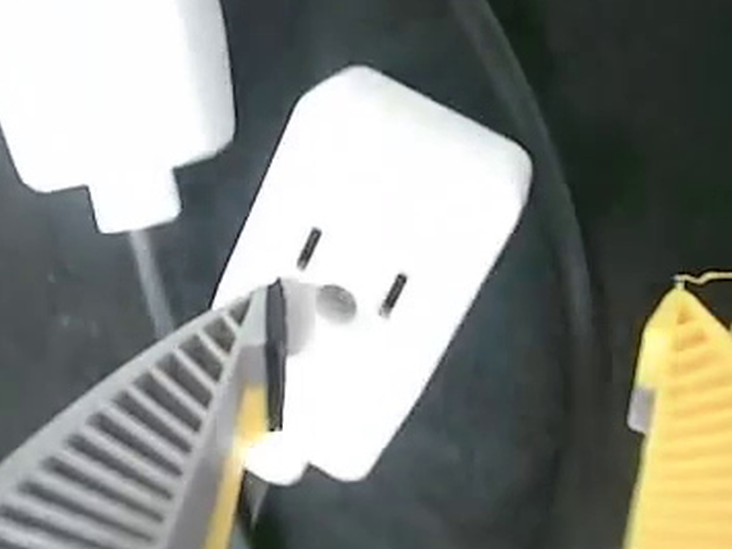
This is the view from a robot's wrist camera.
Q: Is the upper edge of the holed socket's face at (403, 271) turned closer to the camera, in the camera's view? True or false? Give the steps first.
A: Normal (right, down, forward): [-0.23, 0.24, -0.94]
Result: True.
